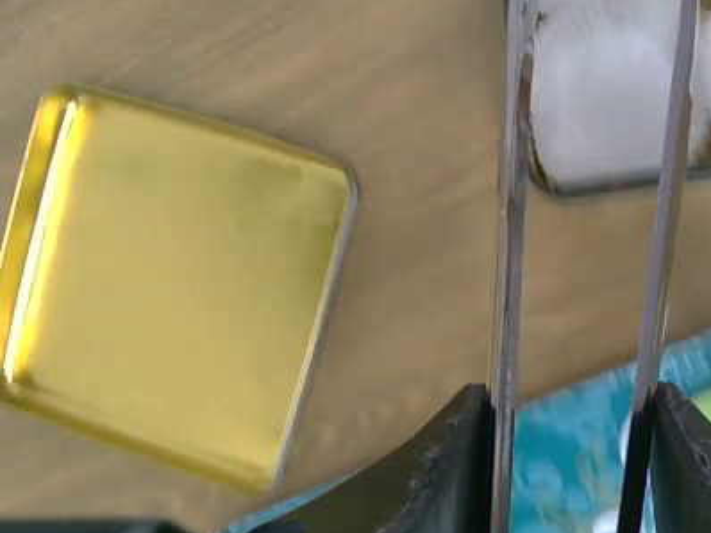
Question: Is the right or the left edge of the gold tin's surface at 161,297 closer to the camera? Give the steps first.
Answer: Normal (right, down, forward): (-0.41, -0.03, -0.91)
Result: Right

